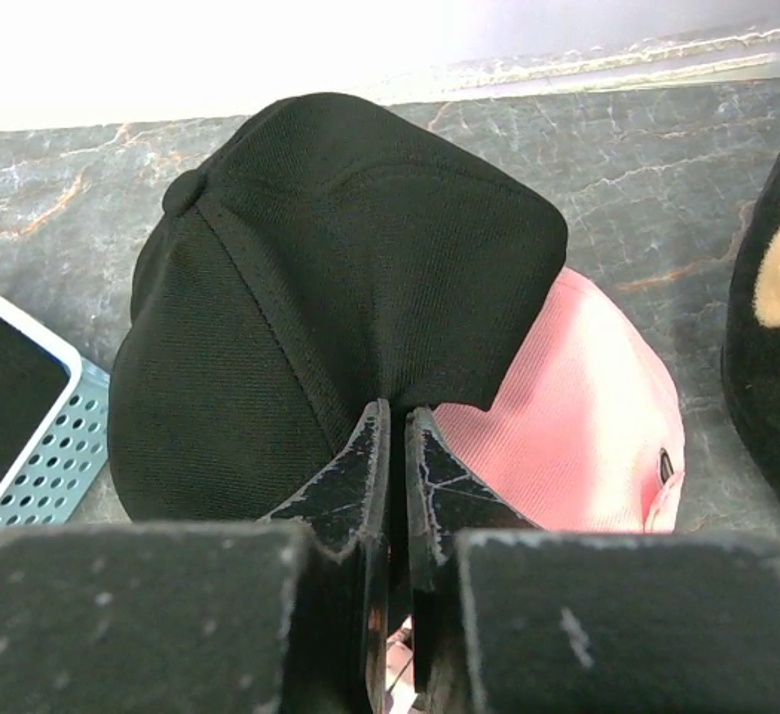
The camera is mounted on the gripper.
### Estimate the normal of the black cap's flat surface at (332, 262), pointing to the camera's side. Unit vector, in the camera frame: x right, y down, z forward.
[-0.11, -0.36, -0.93]

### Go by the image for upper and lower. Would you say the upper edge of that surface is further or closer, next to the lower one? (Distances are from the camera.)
further

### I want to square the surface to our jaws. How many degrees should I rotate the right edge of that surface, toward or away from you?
turn it away from me by 5°

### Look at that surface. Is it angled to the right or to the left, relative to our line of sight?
to the left

